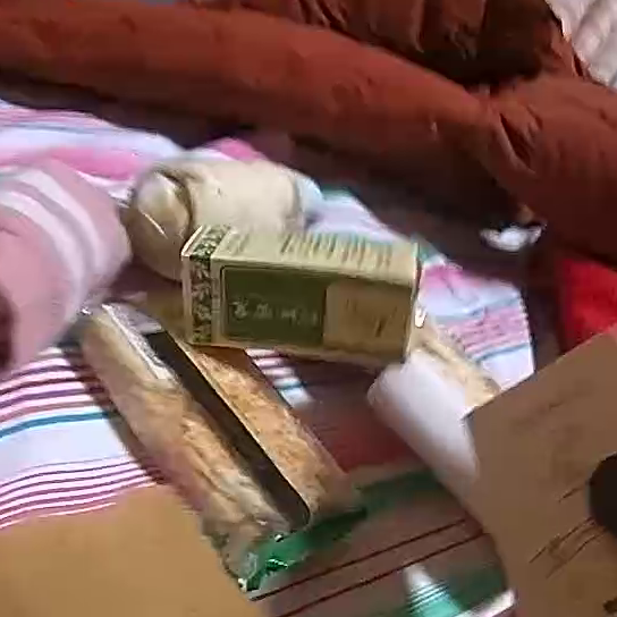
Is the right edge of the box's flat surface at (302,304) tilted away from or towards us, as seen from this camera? Towards.
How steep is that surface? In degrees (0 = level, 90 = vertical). 82 deg.
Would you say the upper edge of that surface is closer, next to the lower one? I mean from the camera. Yes.
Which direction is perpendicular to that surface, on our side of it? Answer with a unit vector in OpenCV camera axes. (-0.13, 0.39, -0.91)
